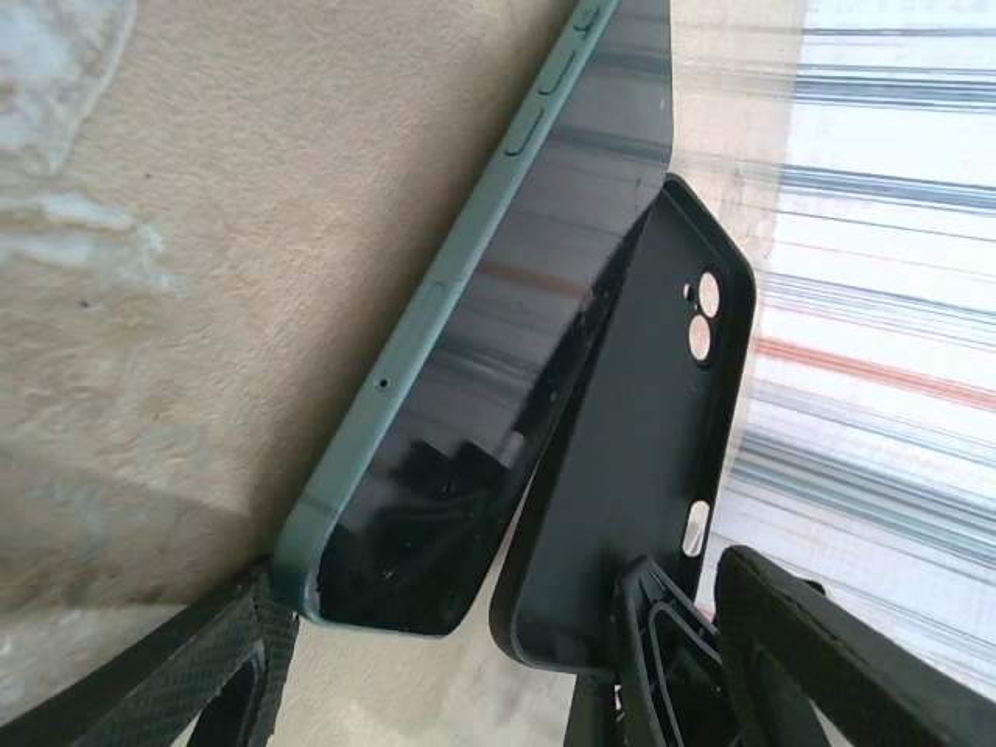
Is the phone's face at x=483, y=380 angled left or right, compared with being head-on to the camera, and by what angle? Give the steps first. Normal (right, down, forward): x=0.85, y=0.24, z=-0.47
Result: Right by 60°
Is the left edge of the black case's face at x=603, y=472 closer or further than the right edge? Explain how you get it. Normal (right, down, forward): x=0.76, y=0.13, z=-0.64
Result: Closer
